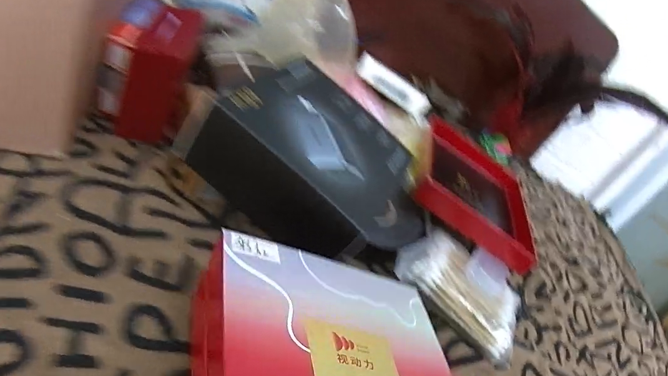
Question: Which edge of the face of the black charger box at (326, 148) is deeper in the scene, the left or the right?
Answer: right

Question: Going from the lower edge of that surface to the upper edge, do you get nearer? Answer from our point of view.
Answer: no

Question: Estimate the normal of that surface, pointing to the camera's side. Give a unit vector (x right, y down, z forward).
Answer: [0.56, -0.58, -0.59]

